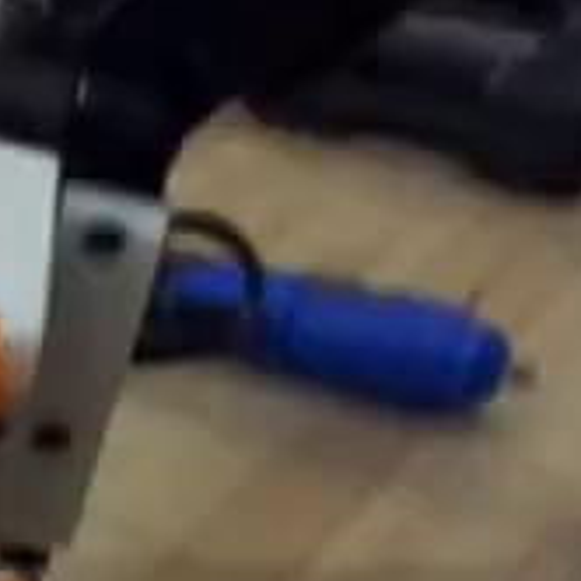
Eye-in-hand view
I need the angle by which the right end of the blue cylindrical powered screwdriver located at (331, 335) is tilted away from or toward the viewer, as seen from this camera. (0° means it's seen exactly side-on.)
toward by 13 deg
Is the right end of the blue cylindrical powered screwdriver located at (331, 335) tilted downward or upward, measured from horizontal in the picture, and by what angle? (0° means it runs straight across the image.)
down by 13 deg
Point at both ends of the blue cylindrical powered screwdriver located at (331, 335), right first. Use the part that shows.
(517, 379) and (155, 294)
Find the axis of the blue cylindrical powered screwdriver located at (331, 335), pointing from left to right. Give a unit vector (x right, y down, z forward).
(0.94, 0.23, -0.25)
